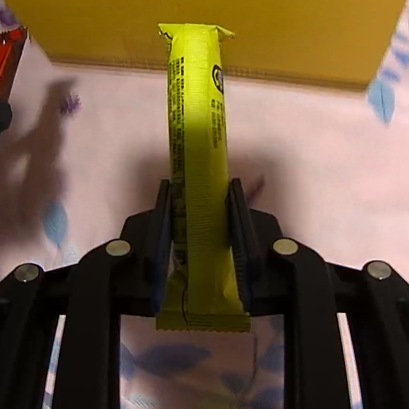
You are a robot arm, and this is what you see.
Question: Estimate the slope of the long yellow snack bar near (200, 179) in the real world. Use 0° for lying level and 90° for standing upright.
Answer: 13°

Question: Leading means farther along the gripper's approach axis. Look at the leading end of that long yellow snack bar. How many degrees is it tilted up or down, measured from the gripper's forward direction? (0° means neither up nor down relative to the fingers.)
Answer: Up by 58°

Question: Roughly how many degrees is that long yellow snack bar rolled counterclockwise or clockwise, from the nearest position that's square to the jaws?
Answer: Counterclockwise by 3°

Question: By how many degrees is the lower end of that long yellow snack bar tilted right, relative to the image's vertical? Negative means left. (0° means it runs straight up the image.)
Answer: 2

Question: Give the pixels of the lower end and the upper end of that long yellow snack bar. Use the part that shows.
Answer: (206, 333) and (194, 22)

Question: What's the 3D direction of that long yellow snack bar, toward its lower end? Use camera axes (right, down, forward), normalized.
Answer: [0.04, 1.00, 0.00]

